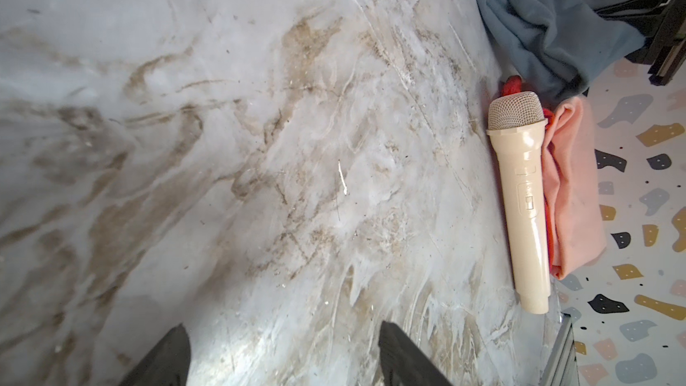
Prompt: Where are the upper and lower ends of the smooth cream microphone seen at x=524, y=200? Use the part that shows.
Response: x=513, y=94 and x=536, y=313

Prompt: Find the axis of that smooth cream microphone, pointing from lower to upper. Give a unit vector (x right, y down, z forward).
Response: [-0.21, -0.95, -0.25]

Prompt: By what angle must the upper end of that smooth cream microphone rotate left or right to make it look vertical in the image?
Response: Turn it right by 6°

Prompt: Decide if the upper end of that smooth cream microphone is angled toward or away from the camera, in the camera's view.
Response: Toward

